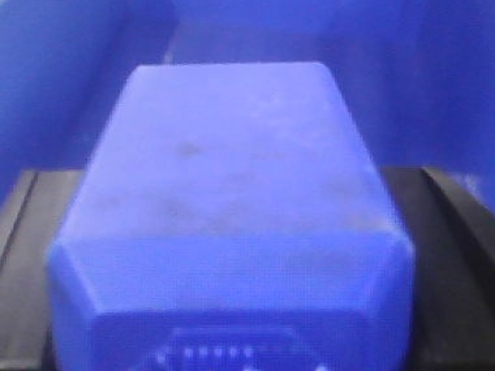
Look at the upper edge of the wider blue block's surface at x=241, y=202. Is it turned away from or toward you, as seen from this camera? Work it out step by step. Normal (right, down, forward): [0.00, -0.81, -0.59]
Result: away from me
